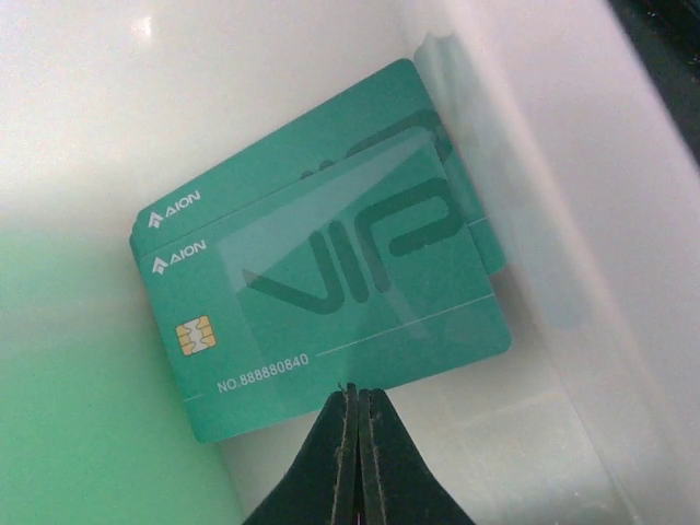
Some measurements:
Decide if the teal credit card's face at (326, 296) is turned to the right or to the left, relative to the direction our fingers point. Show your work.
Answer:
Normal (right, down, forward): (-0.29, 0.01, -0.96)
Fingers: (0.01, -0.43, 0.90)
Result: to the left
